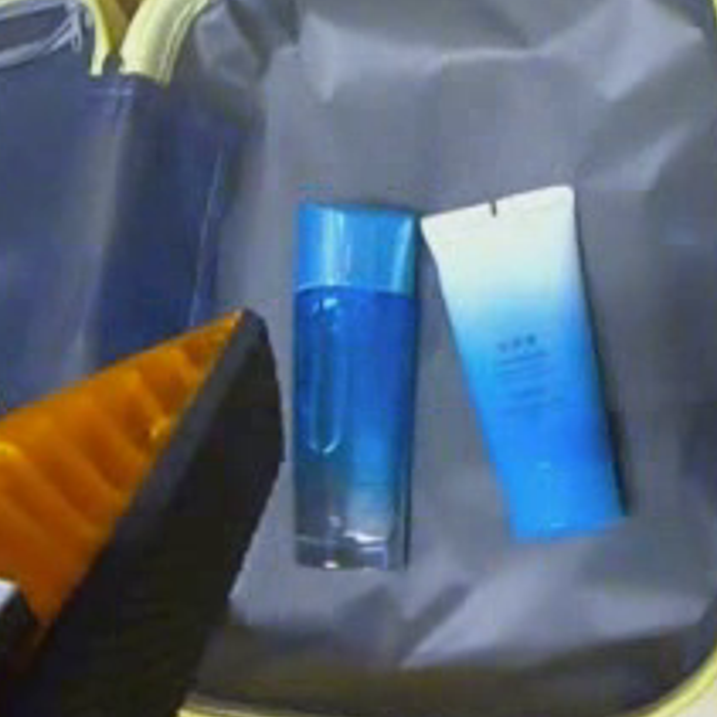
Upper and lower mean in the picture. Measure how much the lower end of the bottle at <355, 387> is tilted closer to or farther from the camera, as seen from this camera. Farther by 5°.
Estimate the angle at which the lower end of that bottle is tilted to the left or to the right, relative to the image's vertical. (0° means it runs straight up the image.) Left by 2°.
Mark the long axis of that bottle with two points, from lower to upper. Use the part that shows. <350, 568> and <363, 204>
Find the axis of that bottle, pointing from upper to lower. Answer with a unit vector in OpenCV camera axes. x=-0.05, y=1.00, z=0.05
